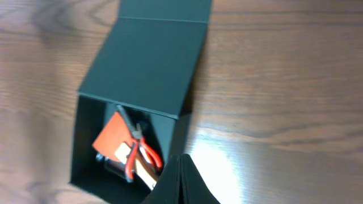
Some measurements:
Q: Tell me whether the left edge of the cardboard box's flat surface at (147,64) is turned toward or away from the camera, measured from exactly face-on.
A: away
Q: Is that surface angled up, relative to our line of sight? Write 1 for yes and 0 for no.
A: 1
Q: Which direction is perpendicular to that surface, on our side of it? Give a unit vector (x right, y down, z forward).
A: (-0.23, -0.39, -0.89)
